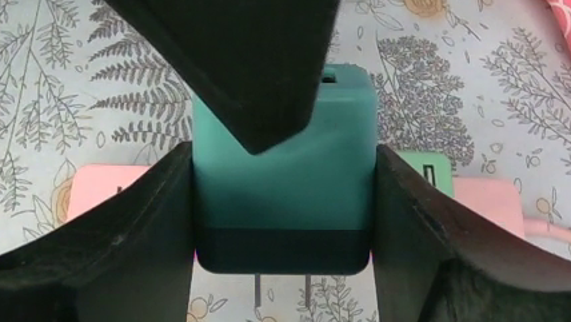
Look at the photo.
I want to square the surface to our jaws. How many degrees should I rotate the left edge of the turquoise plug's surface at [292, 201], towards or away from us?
Turn it away from us by 2°.
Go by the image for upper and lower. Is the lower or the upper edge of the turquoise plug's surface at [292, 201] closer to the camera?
Upper.
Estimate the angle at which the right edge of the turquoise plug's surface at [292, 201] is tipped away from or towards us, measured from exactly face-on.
Away by 2°.
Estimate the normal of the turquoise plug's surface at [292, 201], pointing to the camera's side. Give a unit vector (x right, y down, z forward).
[0.03, 0.42, -0.91]
